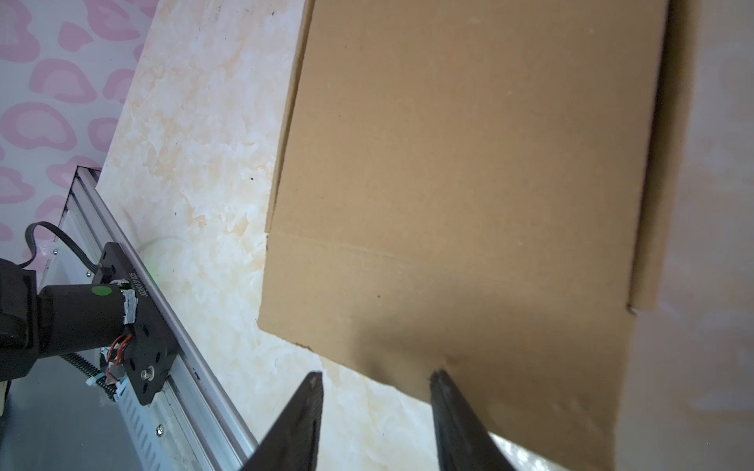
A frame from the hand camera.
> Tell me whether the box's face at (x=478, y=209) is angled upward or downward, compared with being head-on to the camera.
up
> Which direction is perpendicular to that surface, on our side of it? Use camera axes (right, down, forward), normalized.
(-0.45, -0.10, -0.89)
